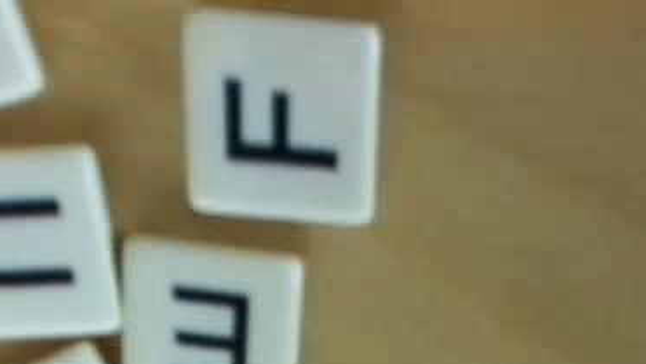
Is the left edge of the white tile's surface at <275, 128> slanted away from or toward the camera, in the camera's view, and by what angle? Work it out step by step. Normal (right, down, forward): [-0.05, 0.19, -0.98]
Result: 5 degrees away from the camera
